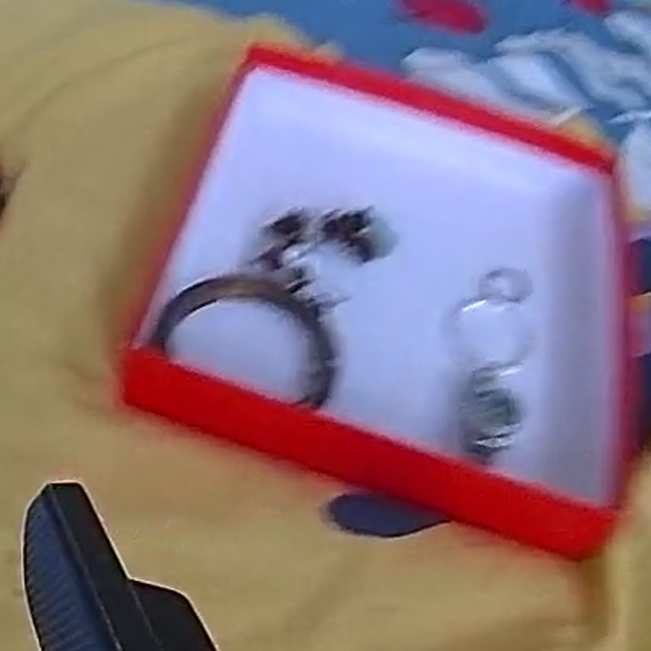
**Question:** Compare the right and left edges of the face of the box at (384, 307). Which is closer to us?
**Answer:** the left edge

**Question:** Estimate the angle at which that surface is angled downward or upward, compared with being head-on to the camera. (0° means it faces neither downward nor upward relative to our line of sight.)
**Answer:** upward by 41°

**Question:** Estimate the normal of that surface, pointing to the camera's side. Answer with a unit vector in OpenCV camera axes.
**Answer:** [0.24, -0.61, -0.75]

